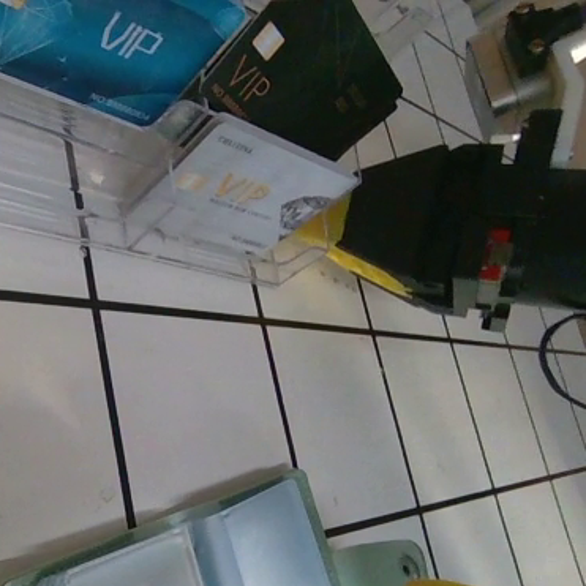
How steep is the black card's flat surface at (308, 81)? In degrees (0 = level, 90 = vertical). 69 deg
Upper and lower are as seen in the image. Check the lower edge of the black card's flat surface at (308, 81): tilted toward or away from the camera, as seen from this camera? away
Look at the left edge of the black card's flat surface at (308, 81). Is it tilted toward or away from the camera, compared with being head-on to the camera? toward
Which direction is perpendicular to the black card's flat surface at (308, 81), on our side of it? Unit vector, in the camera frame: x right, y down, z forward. x=0.36, y=0.70, z=-0.62
